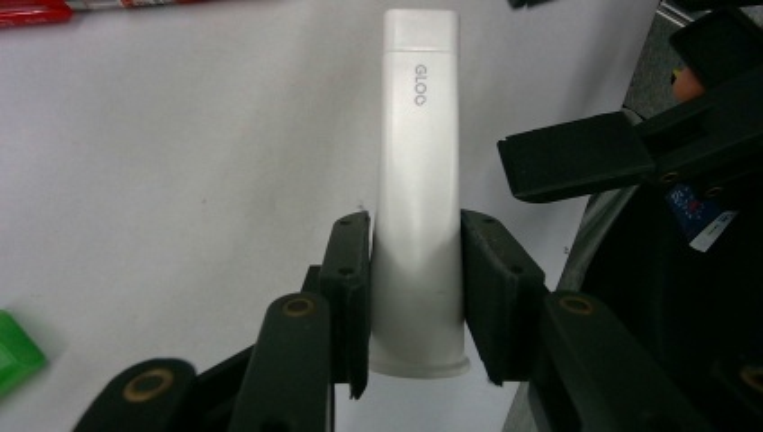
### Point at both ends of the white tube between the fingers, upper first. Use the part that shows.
(422, 10) and (414, 377)

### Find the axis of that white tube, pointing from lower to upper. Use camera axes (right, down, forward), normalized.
(0.03, -0.99, 0.12)

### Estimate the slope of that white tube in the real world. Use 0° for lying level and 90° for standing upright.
1°

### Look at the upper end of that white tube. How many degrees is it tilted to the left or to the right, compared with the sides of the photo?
to the right by 1°

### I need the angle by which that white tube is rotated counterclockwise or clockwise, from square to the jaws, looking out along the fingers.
clockwise by 2°

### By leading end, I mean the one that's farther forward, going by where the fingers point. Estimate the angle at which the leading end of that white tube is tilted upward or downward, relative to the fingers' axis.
upward by 66°

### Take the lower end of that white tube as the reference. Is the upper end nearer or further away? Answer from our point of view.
further away

